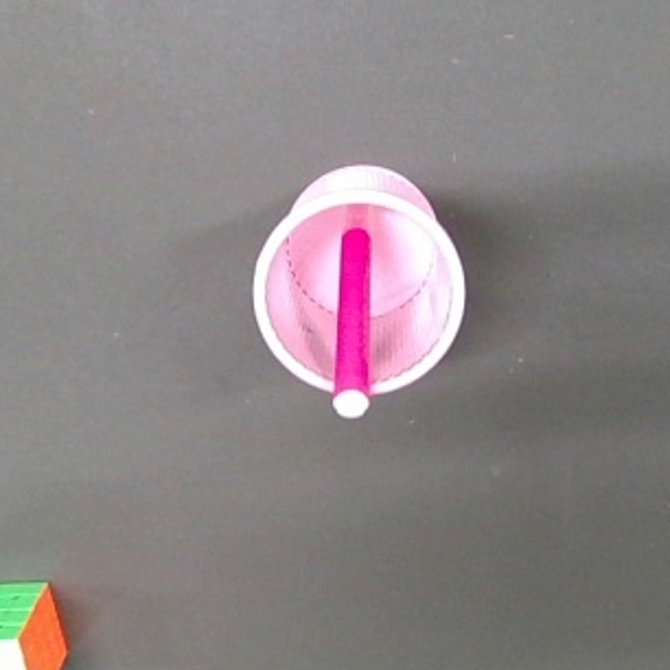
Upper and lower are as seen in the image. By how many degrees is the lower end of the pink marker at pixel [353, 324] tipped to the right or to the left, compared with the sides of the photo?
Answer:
1 degree to the left
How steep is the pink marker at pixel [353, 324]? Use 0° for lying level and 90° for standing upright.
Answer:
59 degrees
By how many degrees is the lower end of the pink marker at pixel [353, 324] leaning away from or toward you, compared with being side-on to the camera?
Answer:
42 degrees toward me
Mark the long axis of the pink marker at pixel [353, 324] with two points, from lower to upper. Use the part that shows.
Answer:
[351, 417] and [355, 228]
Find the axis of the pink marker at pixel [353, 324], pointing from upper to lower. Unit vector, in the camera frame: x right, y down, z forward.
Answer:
[-0.03, 0.76, -0.65]
